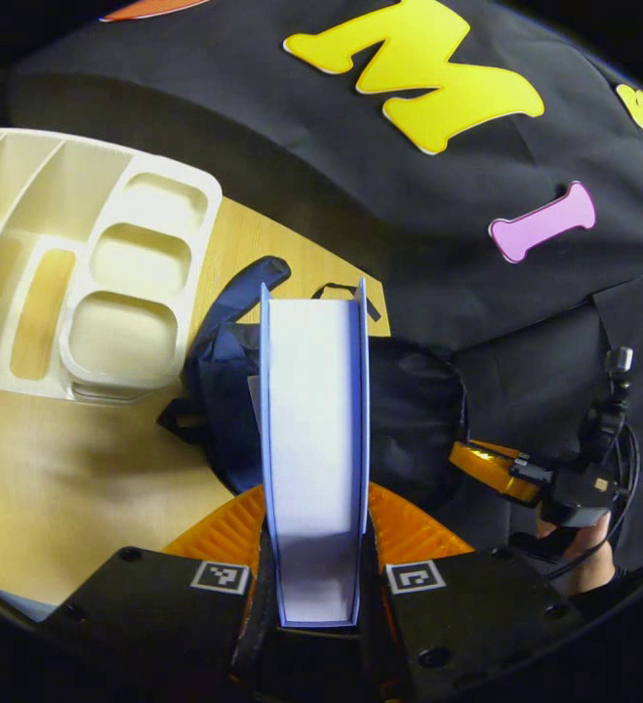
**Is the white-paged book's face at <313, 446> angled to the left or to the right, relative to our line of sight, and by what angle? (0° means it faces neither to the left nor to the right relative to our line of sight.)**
Right by 1°.

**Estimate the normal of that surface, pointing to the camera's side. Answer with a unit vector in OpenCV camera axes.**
x=0.04, y=-0.10, z=-0.99

